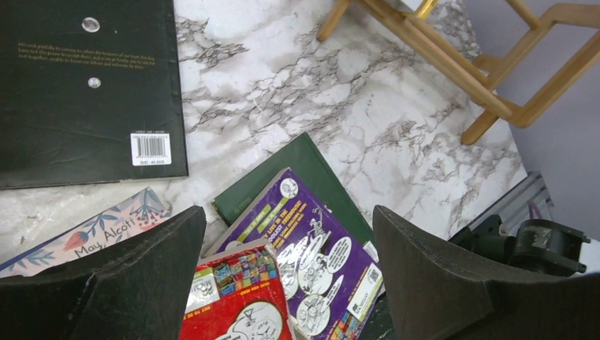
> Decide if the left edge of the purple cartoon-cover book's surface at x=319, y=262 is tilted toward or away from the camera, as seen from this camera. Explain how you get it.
Normal (right, down, forward): (0.50, -0.19, -0.85)
Result: toward
